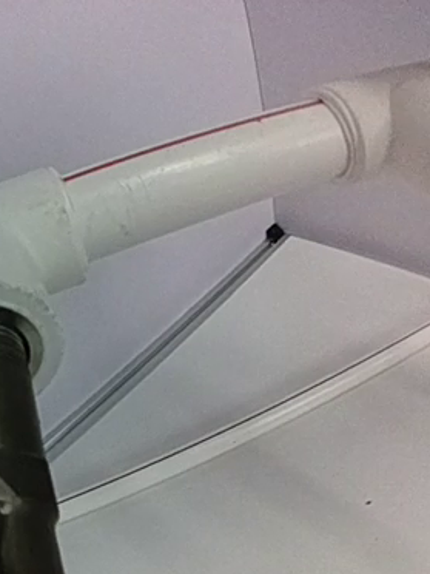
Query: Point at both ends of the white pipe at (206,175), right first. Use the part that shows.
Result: (343,135) and (72,221)
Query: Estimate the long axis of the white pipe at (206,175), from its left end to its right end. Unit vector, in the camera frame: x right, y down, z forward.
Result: (0.86, -0.34, 0.37)
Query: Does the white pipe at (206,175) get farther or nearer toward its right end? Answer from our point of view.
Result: Farther.
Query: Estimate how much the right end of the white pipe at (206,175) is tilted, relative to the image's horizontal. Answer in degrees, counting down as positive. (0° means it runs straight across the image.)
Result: -18
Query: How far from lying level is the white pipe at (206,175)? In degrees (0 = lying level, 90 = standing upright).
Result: 2 deg.
